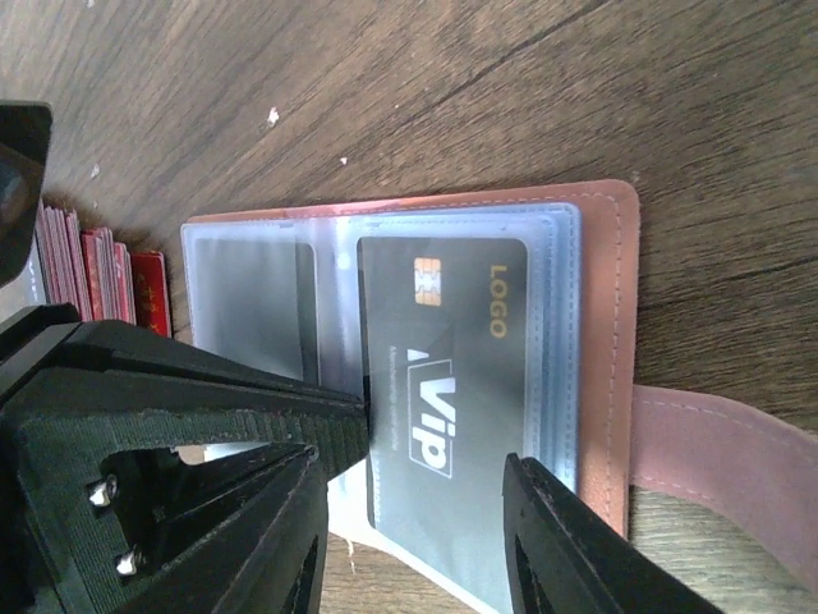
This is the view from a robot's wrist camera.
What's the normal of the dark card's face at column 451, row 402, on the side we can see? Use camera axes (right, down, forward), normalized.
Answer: [-0.65, 0.14, -0.75]
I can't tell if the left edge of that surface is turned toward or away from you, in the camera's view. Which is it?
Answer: Away.
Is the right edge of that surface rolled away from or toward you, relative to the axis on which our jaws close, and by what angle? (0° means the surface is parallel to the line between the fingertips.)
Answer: 40 degrees toward.
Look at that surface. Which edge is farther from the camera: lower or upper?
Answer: Lower.
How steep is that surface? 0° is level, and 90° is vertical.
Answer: 4 degrees.
